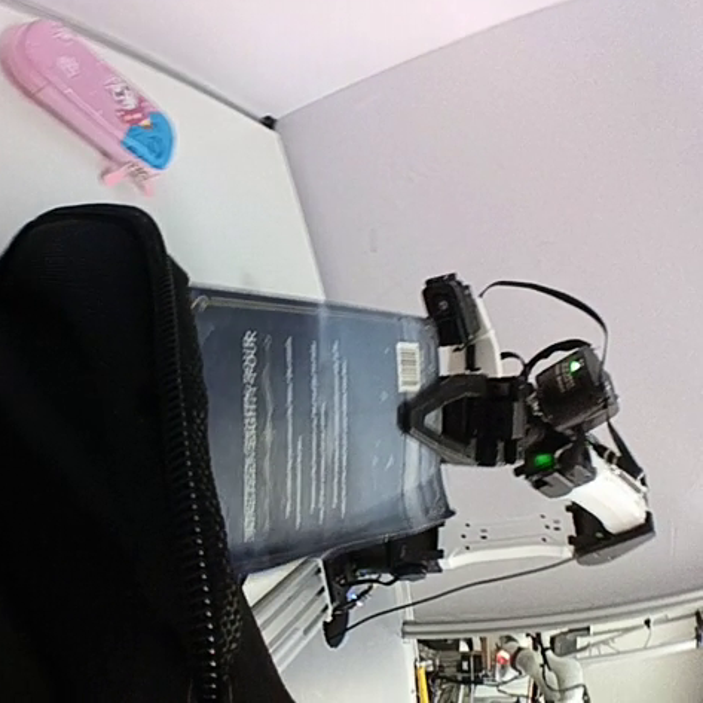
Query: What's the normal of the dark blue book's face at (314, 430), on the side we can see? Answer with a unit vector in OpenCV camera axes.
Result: (0.73, -0.14, -0.67)
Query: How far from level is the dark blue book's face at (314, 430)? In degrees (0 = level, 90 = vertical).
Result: 22°
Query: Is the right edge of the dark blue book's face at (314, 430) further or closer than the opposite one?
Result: Further
